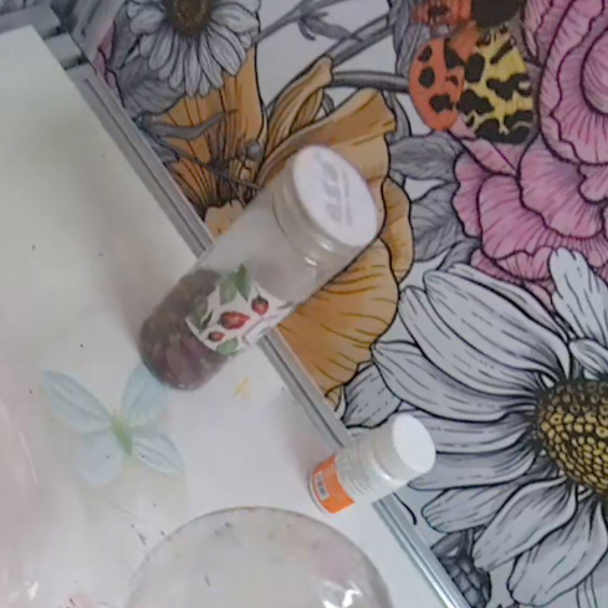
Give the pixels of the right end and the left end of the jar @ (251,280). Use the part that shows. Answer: (362,176) and (151,373)
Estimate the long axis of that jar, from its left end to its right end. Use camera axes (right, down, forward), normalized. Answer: x=0.67, y=-0.52, z=-0.53
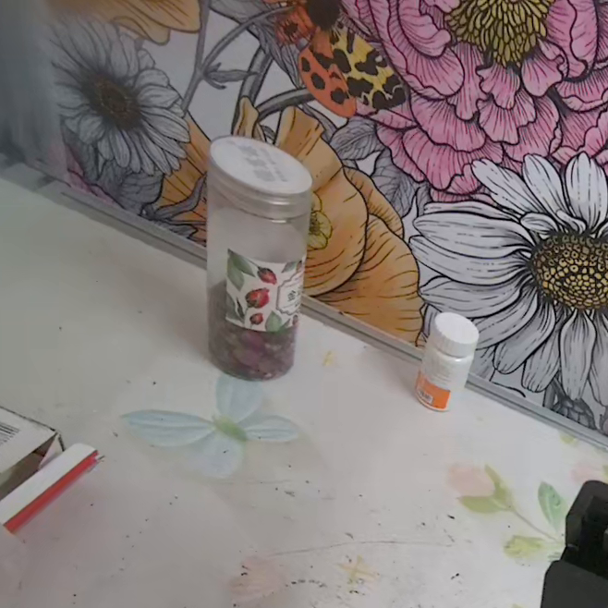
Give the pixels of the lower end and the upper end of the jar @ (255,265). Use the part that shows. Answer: (251,379) and (260,141)
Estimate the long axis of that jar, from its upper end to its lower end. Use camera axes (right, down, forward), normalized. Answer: x=-0.14, y=0.84, z=0.53
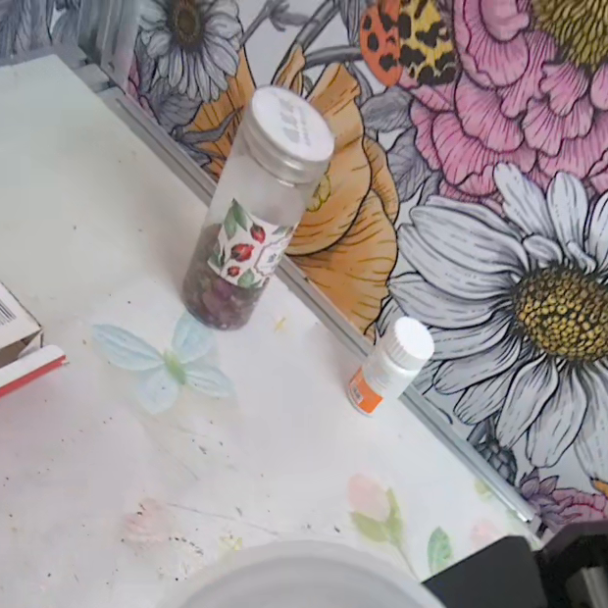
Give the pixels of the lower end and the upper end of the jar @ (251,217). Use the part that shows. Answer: (204,323) and (303,99)
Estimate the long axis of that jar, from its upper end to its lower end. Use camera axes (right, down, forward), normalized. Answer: x=-0.46, y=0.69, z=0.56
